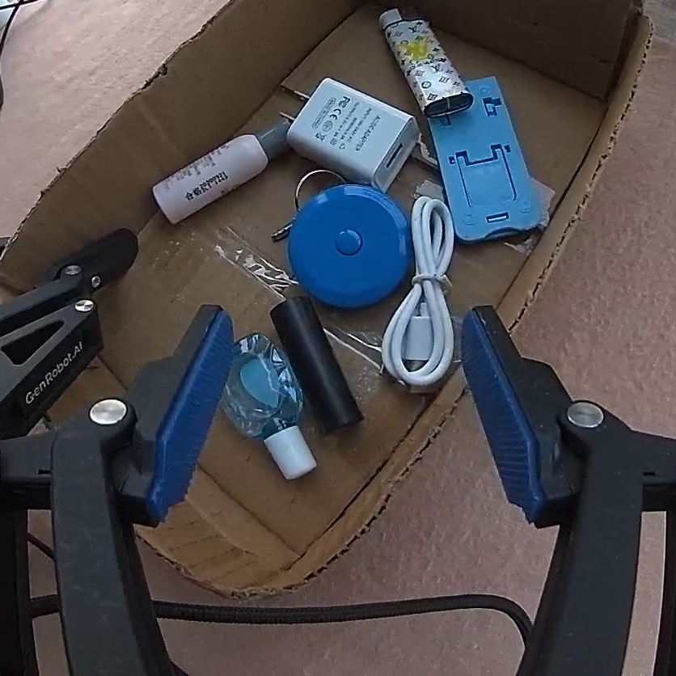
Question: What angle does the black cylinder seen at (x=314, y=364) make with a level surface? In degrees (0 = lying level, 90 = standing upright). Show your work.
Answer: Ends: upper (x=288, y=298); lower (x=340, y=429)
Axis, lower to upper (right, down, forward): [-0.37, -0.90, 0.24]
Up: [-0.19, -0.21, -0.96]
Result: 1 degree

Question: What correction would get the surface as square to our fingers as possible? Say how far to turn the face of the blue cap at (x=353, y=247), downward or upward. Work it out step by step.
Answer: Normal (right, down, forward): [-0.15, -0.06, -0.99]
Fingers: [0.01, -0.53, 0.85]
Result: turn it 36 degrees down

